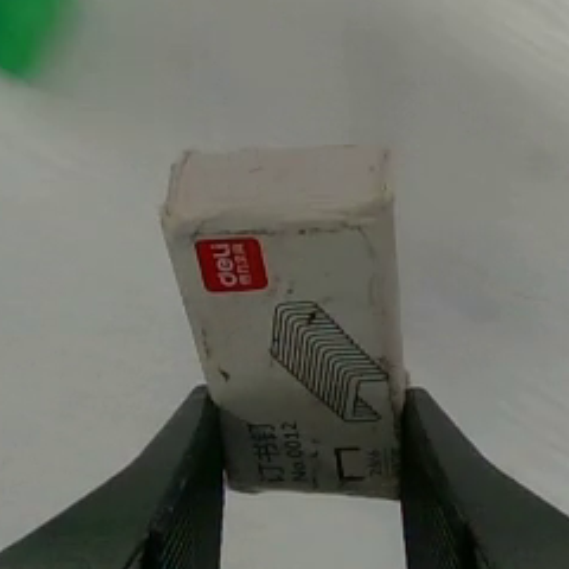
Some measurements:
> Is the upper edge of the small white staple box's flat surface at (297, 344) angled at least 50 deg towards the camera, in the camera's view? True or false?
false
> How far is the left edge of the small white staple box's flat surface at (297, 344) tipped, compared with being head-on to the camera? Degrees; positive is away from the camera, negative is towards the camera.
7
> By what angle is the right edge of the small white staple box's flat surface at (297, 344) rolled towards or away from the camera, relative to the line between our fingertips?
4 deg towards the camera
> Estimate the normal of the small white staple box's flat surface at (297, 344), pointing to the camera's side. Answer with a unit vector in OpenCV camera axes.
(-0.11, 0.60, -0.80)
